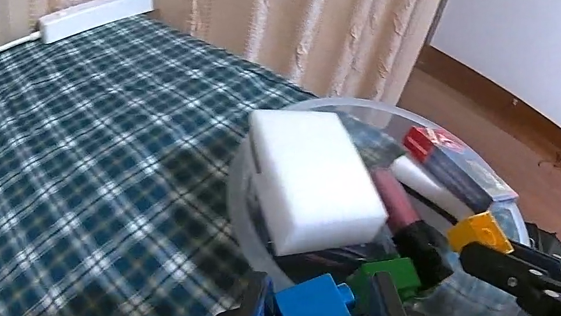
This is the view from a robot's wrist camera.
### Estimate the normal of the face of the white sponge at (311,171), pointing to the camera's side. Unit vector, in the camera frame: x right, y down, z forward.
x=0.27, y=-0.66, z=-0.71

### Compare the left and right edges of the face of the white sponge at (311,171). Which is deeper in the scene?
the right edge

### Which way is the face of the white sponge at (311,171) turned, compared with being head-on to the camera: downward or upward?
upward

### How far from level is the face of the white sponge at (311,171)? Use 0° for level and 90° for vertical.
8 degrees

